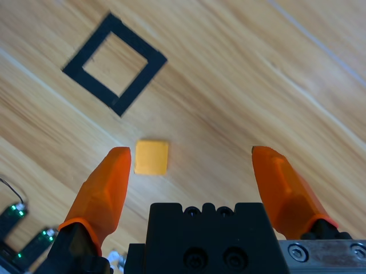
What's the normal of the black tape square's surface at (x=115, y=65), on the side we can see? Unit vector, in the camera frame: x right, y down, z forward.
x=0.05, y=0.00, z=-1.00
